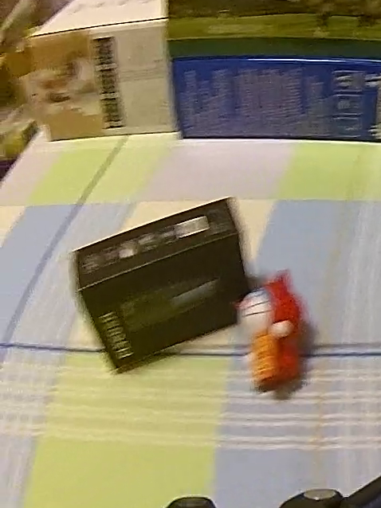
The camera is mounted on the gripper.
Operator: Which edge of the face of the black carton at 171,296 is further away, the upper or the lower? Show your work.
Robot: Normal (right, down, forward): [0.16, 0.54, -0.83]
Result: Lower.
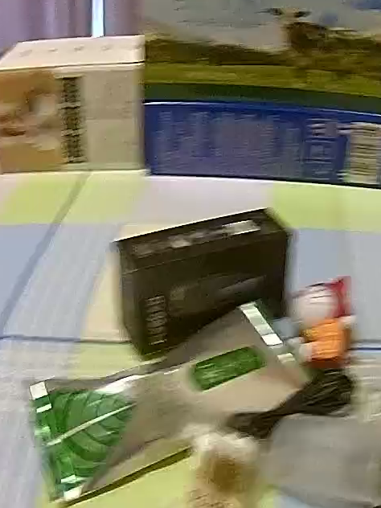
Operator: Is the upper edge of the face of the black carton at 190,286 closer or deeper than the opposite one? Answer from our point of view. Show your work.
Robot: Normal (right, down, forward): [0.35, 0.43, -0.83]
Result: Closer.
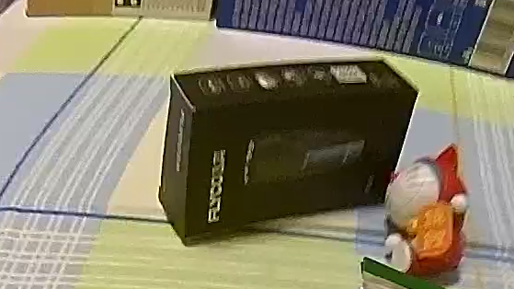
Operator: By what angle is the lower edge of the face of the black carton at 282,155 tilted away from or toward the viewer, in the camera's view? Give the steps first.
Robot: Normal (right, down, forward): [0.34, 0.45, -0.83]
Result: 30° away.
